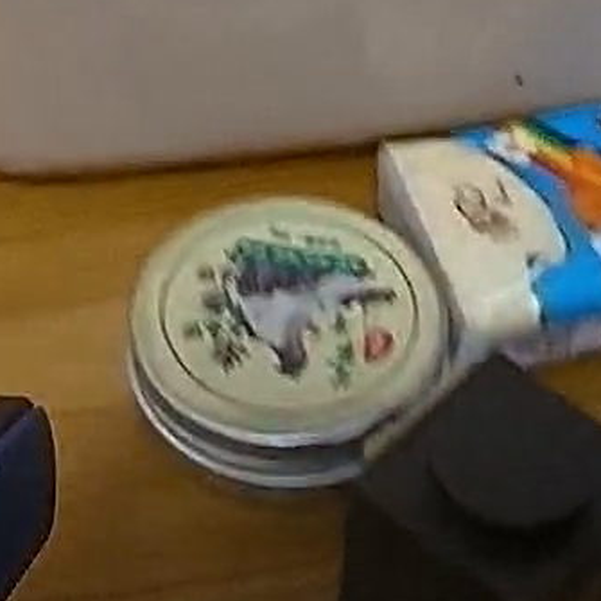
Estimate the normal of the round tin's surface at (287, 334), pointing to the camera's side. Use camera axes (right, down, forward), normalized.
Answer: x=0.04, y=-0.62, z=-0.79
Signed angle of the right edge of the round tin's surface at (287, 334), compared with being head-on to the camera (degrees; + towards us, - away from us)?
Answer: -2
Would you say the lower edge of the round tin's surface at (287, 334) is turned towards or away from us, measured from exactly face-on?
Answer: towards us
